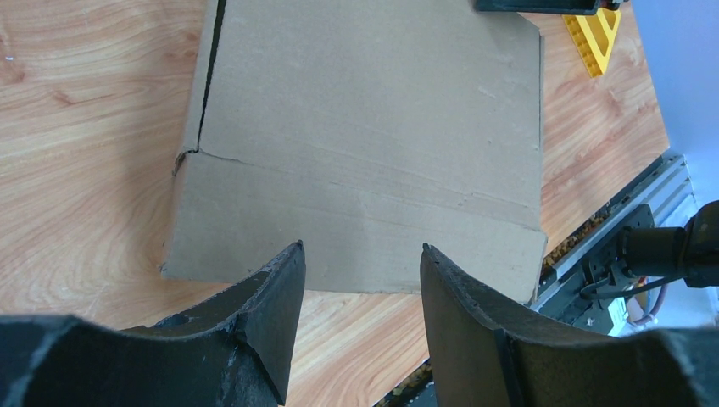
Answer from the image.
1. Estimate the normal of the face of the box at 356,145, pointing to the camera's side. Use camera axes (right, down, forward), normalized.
x=0.50, y=-0.08, z=-0.86
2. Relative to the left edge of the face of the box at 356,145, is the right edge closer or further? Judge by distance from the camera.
further
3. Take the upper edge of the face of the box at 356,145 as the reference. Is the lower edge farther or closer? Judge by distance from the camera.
closer
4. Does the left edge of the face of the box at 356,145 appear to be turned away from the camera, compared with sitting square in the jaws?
no
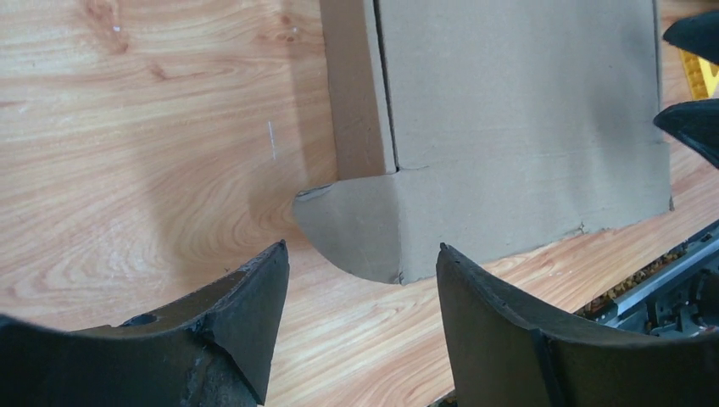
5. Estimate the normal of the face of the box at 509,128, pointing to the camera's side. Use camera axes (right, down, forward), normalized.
x=0.43, y=0.02, z=-0.90
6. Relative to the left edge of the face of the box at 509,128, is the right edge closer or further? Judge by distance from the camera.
further
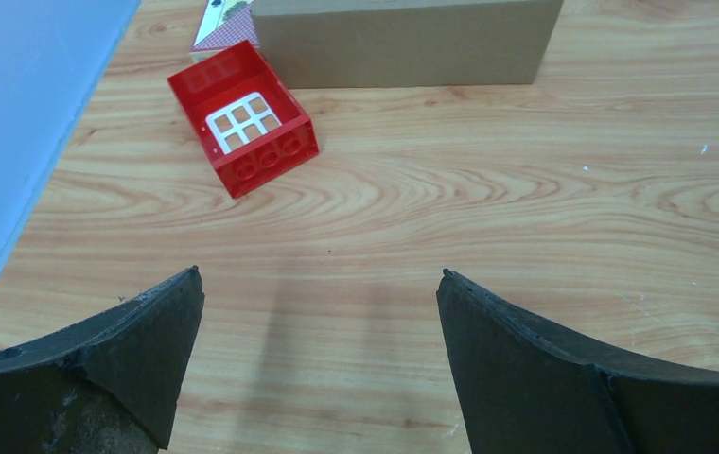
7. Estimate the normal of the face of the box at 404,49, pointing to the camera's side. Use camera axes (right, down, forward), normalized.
x=-0.09, y=0.89, z=-0.46
